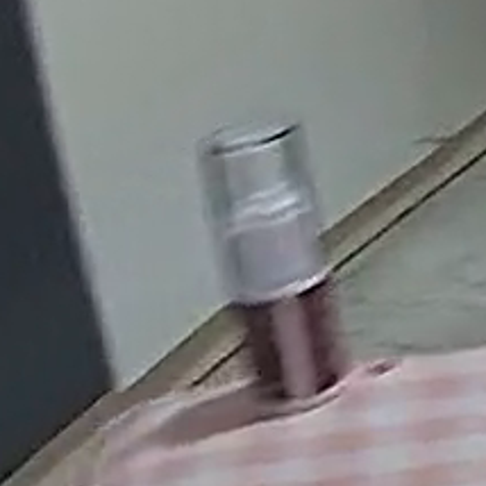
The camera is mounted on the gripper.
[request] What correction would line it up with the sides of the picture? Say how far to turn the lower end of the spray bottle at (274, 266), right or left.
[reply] turn it left by 13 degrees
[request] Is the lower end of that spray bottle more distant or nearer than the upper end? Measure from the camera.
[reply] more distant
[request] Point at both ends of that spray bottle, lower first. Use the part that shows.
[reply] (307, 403) and (243, 129)
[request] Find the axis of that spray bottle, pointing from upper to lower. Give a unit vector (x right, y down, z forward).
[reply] [0.24, 0.96, 0.14]
